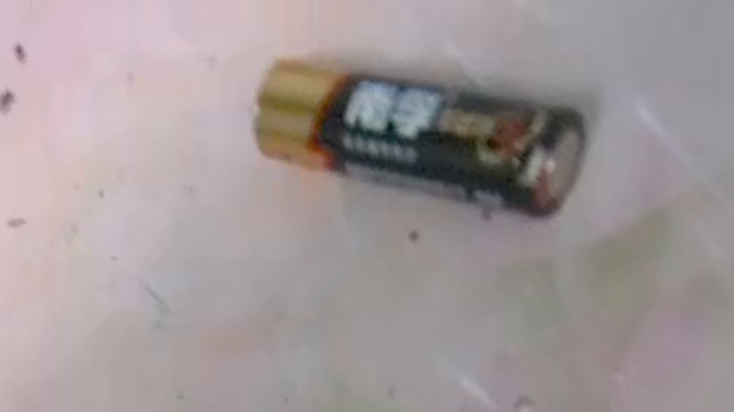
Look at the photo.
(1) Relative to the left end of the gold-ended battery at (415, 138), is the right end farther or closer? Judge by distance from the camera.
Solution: closer
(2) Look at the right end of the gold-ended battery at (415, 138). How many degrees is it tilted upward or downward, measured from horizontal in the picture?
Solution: down by 12 deg
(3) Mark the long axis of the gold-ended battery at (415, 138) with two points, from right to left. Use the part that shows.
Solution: (577, 173) and (256, 104)
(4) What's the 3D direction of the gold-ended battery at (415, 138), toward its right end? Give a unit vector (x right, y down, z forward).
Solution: (0.83, 0.22, -0.51)
